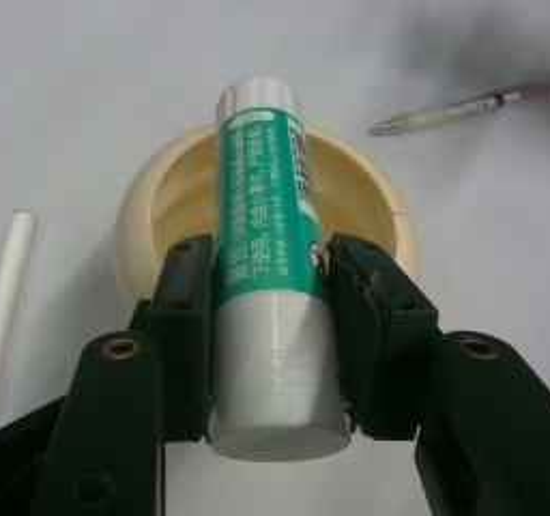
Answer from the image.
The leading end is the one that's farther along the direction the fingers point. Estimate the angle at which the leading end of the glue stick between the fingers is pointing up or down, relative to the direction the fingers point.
42° up
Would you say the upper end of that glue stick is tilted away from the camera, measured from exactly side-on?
yep
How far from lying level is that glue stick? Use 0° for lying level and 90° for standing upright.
5°
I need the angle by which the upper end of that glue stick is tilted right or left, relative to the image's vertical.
4° left
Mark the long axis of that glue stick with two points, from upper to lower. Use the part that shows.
x=255, y=78 and x=280, y=461
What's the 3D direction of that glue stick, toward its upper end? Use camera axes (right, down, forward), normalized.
(-0.06, -0.86, 0.51)
